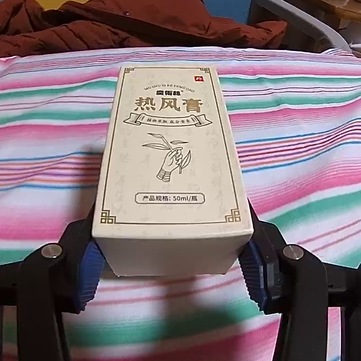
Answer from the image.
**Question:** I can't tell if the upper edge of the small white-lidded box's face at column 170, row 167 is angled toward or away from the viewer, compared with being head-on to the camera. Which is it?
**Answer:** Away

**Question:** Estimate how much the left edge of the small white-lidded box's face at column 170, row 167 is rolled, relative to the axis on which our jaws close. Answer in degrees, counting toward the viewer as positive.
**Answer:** 0

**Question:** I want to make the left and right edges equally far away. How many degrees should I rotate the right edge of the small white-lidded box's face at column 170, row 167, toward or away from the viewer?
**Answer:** 0 deg

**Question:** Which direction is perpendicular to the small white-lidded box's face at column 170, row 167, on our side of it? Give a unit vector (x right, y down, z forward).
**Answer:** [0.03, -0.54, -0.84]

